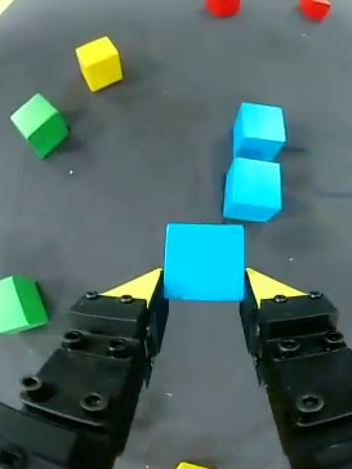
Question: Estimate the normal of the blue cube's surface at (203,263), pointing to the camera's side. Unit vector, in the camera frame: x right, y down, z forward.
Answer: [-0.07, -0.17, -0.98]

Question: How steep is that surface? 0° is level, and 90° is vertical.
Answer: 5 degrees.

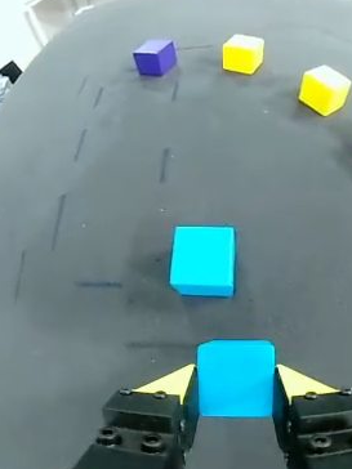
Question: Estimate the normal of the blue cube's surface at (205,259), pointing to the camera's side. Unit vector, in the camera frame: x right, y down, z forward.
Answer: [-0.22, -0.37, -0.90]

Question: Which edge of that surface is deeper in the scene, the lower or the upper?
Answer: Upper.

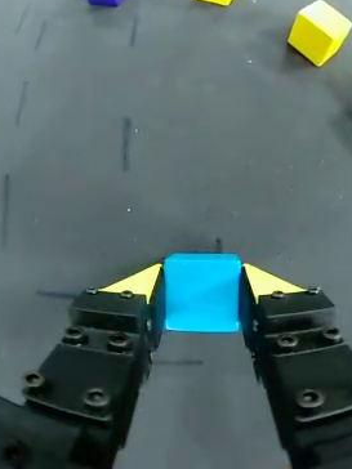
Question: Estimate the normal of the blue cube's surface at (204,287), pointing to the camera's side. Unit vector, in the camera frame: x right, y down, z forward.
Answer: [-0.19, -0.22, -0.96]

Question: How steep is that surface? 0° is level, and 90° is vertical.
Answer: 12 degrees.

